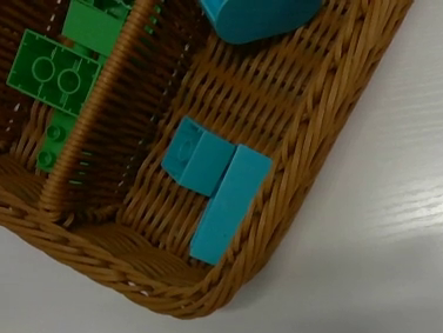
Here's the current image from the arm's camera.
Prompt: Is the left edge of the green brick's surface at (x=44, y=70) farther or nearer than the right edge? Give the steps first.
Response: Normal (right, down, forward): (-0.37, -0.05, -0.93)
Result: farther

